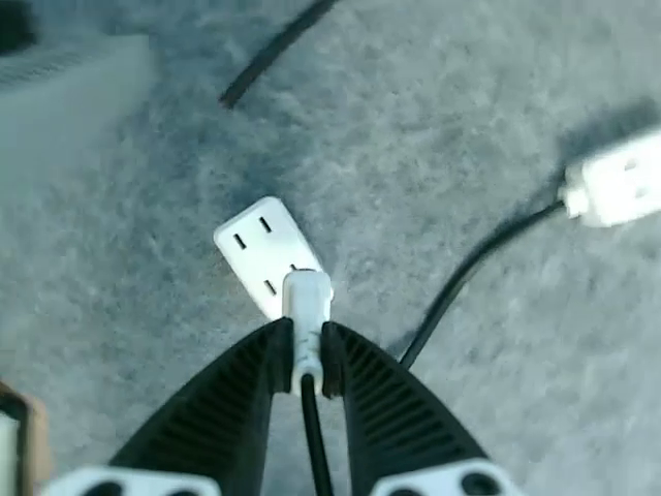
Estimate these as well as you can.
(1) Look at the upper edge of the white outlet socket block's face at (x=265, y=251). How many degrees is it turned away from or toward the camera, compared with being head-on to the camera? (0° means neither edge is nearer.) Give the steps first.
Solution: Normal (right, down, forward): (-0.02, 0.03, -1.00)
Result: Toward by 2°
